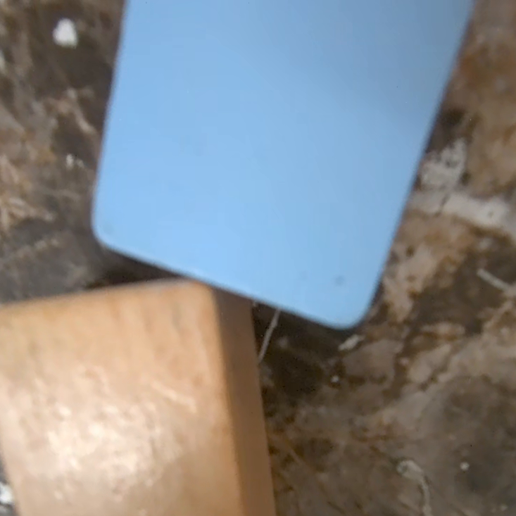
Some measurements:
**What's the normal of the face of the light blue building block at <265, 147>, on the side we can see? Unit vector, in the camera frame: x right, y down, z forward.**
(-0.09, 0.02, -1.00)

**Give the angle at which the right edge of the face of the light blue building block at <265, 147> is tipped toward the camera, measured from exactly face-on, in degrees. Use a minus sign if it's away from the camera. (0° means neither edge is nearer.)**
4

